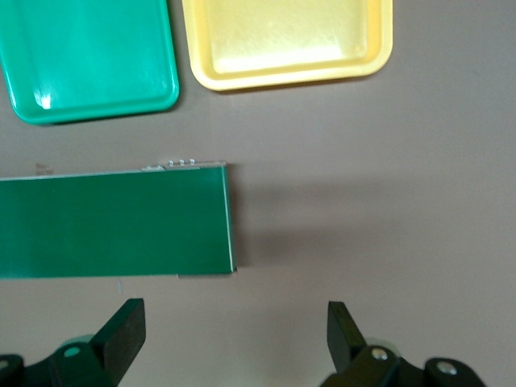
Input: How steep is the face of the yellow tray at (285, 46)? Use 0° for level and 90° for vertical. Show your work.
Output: Normal (right, down, forward): x=-0.08, y=0.20, z=-0.98
Up: x=-0.08, y=0.21, z=-0.97
Result: 0 deg
